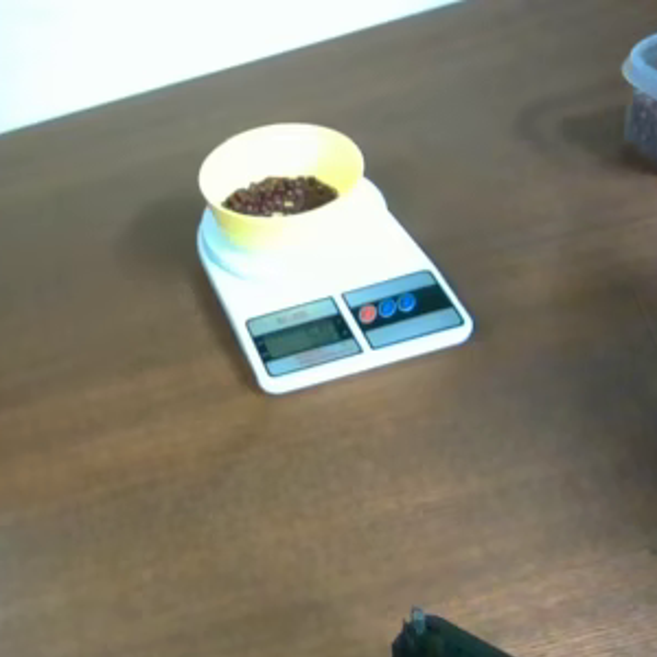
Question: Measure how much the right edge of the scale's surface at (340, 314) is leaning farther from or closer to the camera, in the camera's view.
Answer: 7 degrees farther.

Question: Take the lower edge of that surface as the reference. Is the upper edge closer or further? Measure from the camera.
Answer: Further.

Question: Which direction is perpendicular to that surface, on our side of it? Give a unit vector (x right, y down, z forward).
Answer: [0.09, -0.62, -0.78]

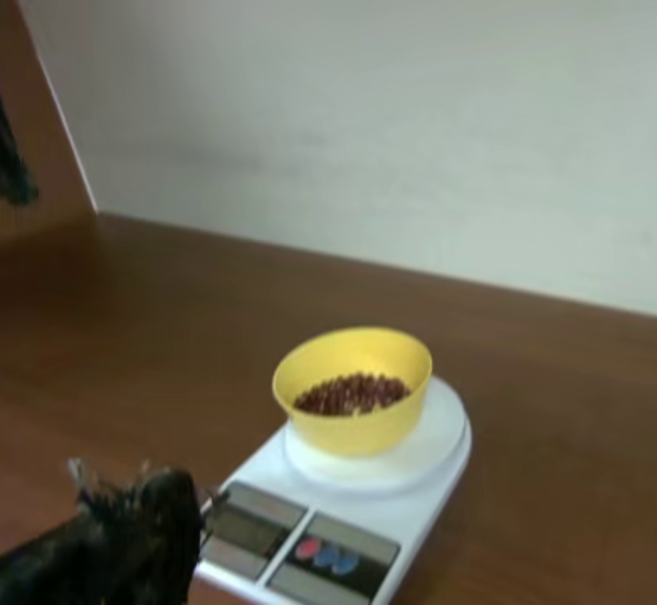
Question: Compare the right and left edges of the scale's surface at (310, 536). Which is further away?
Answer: Left.

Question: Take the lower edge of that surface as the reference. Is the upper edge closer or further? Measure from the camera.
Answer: Further.

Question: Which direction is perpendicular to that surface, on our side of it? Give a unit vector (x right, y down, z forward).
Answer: [-0.17, -0.83, -0.54]

